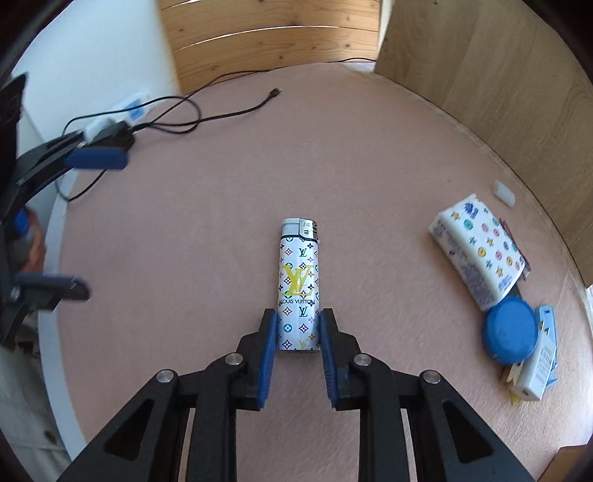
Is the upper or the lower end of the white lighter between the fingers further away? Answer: upper
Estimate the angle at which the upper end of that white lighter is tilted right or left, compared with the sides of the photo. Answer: 0 degrees
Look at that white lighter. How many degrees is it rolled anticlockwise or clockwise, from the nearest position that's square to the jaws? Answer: 0 degrees
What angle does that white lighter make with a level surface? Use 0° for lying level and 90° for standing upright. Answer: 1 degree
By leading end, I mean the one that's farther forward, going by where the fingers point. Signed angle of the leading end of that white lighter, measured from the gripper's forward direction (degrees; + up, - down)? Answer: 48
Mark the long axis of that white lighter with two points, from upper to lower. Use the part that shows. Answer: (x=298, y=218) and (x=298, y=350)
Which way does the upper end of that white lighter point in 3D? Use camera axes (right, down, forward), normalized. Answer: (0.01, -0.85, 0.52)
